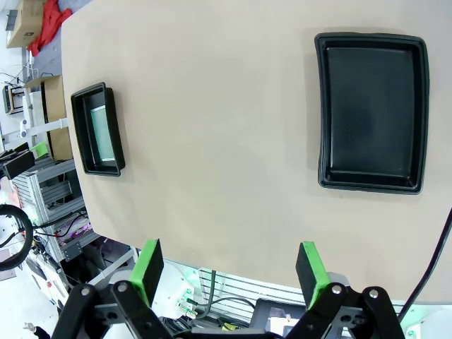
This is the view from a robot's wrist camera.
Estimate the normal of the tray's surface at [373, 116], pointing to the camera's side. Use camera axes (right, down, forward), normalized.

[-0.42, 0.28, -0.86]

